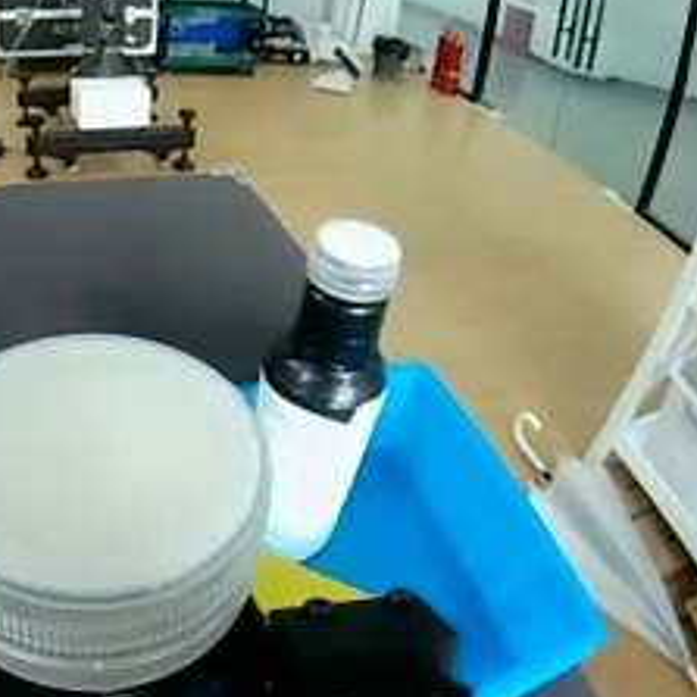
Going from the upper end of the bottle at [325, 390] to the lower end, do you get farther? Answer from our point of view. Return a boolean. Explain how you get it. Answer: Ends: lower [291, 558]; upper [349, 220]
Axis, upper to lower (right, down, forward): x=-0.14, y=0.86, z=0.49
Result: true
